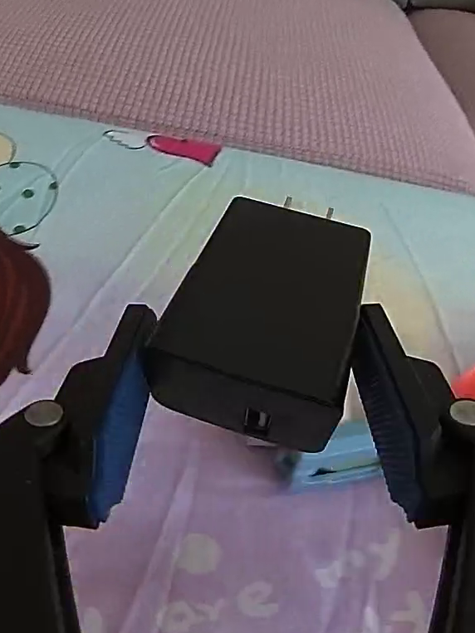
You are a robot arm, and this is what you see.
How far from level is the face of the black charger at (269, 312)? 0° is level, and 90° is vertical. 4°
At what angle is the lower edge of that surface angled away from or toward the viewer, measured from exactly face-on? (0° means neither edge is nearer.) 30° toward the viewer
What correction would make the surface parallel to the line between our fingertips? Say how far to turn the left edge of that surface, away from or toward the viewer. Turn it 8° away from the viewer
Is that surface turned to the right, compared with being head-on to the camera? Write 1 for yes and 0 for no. 1
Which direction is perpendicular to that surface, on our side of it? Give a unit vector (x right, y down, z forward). (0.13, -0.49, -0.86)
